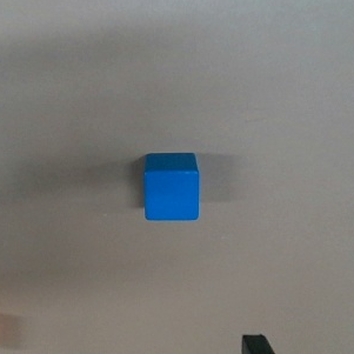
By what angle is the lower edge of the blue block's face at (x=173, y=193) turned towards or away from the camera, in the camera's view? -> Away from the camera by 19°
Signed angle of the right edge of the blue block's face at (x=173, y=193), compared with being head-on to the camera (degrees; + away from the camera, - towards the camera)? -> -3
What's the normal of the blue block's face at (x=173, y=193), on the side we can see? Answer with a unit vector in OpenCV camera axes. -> (-0.05, 0.30, -0.95)
